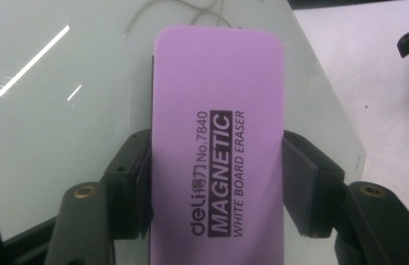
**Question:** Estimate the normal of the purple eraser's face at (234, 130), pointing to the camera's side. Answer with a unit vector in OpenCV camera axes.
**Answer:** [0.13, -0.10, -0.99]

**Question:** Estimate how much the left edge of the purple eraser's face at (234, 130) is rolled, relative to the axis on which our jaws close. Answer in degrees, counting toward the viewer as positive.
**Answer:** 4

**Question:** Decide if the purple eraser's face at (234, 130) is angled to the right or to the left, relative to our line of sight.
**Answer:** Right

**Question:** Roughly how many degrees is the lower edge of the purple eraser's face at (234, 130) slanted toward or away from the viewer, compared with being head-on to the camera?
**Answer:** 6° toward

